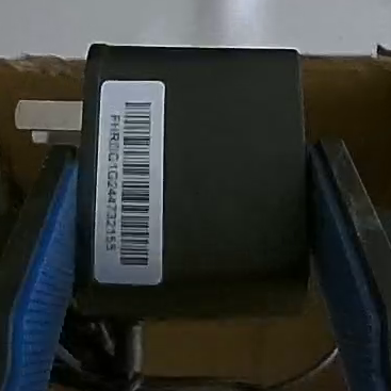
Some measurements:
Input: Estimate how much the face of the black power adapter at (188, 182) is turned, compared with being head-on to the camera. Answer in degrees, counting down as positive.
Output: -16
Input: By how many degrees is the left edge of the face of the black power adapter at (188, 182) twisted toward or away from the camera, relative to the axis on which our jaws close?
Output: toward the camera by 1°
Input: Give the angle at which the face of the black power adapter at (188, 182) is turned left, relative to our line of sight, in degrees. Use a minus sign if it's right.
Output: 0
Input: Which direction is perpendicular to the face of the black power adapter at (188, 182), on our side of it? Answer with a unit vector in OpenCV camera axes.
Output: (0.02, -0.26, -0.97)
